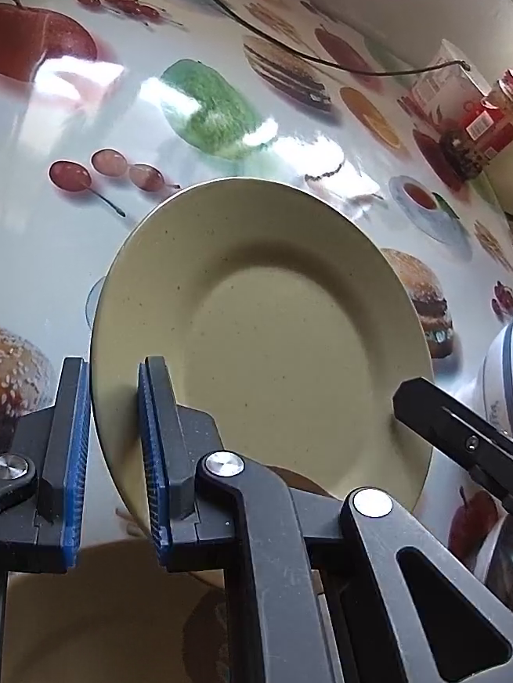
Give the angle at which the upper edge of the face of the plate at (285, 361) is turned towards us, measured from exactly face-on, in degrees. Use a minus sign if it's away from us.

-15

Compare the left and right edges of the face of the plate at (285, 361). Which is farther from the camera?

the right edge

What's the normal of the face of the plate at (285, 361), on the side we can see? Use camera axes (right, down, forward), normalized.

x=0.56, y=-0.24, z=-0.79

